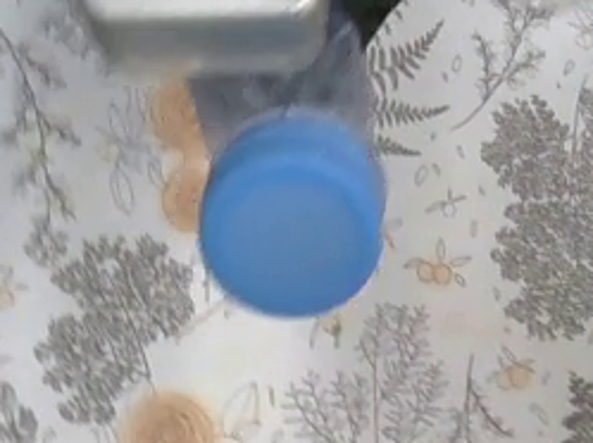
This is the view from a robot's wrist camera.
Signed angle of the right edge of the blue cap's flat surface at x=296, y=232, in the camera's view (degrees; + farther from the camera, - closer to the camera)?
-2
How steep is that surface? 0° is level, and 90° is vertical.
36°
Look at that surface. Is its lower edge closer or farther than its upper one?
farther
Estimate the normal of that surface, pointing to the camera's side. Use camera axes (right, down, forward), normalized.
(-0.04, 0.35, -0.94)
